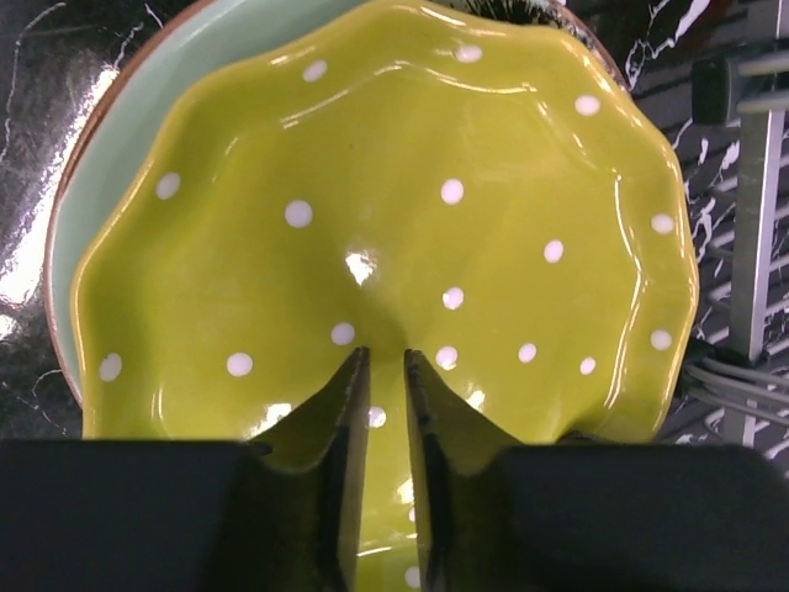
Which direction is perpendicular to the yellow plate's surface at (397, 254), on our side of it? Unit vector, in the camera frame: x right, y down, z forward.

(0.29, 0.31, -0.91)

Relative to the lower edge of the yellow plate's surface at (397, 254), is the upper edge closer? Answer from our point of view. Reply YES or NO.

YES

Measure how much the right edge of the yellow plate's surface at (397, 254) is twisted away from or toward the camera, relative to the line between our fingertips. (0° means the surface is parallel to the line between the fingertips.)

17° away

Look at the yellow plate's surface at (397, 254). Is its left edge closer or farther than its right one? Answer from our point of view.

closer

